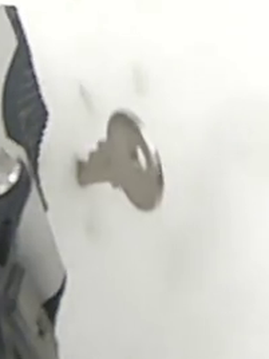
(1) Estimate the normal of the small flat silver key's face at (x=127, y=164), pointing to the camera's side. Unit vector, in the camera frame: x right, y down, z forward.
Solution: [0.31, -0.06, -0.95]
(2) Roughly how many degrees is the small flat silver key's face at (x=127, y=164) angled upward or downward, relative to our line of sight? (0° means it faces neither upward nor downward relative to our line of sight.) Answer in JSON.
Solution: {"direction": "up", "degrees": 5}
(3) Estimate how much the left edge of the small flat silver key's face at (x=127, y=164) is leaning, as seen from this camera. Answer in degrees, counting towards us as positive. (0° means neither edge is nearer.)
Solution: 17
